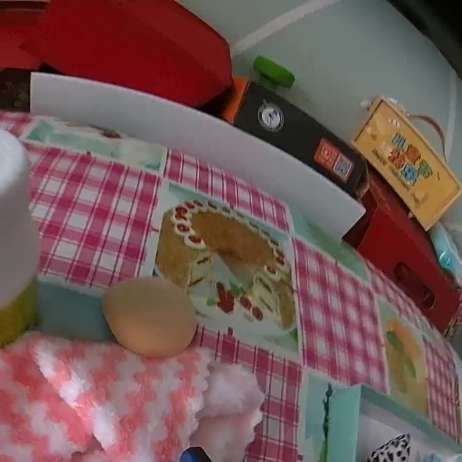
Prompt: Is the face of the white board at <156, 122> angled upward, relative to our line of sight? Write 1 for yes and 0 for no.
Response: 0

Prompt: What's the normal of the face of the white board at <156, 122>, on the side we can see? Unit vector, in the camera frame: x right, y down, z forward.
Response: [0.07, 0.46, -0.89]

